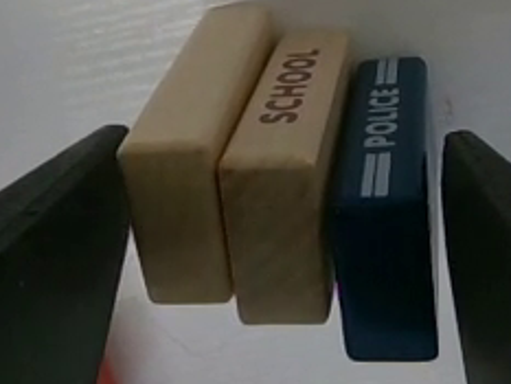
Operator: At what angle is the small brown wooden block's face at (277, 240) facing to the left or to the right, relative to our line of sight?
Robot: 12 deg left
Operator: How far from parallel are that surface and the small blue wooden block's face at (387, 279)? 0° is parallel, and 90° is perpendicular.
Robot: 3 deg
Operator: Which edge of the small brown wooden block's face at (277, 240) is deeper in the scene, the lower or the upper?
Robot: lower
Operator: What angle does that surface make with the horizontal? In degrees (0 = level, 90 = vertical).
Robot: 1 deg
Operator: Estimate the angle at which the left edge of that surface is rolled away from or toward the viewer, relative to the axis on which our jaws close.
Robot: 7 deg away
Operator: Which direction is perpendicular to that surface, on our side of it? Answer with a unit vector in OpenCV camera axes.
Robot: (-0.20, 0.49, -0.85)
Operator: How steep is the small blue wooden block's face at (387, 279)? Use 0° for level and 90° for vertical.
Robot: 2 deg
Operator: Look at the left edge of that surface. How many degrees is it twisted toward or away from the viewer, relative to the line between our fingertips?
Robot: 5 deg away
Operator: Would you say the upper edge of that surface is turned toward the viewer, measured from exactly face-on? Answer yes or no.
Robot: yes
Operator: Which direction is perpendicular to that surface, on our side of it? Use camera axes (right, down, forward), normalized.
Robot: (-0.15, 0.48, -0.86)
